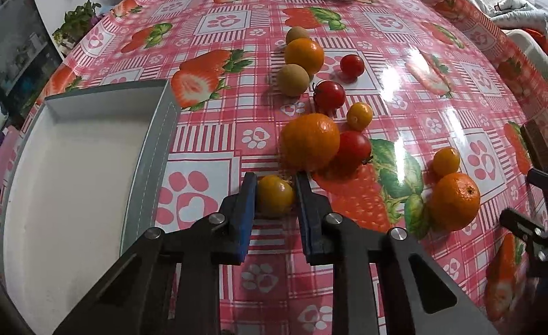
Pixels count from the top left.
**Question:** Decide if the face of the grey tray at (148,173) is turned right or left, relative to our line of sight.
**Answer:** Right.

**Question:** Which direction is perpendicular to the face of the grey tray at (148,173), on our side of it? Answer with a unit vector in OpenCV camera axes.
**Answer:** x=1.00, y=0.01, z=0.06

